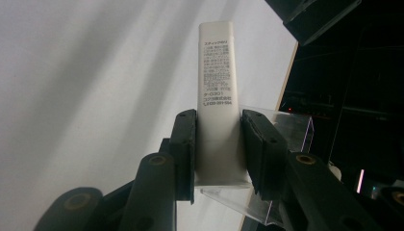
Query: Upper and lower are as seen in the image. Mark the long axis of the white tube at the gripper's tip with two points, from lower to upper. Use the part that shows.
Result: (221, 186) and (215, 22)
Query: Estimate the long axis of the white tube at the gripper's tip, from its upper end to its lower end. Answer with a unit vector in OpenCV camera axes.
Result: (0.01, 0.95, -0.31)
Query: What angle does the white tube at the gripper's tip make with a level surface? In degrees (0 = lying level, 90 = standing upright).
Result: 21 degrees
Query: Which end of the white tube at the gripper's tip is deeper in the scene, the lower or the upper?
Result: upper
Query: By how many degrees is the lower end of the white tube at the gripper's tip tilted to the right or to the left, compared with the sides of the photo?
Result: right by 2 degrees
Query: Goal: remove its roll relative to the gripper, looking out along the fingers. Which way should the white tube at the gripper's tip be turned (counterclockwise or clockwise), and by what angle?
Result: turn it CW by 1 degree
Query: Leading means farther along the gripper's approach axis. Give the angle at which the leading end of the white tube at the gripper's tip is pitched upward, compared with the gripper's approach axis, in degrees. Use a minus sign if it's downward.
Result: 54
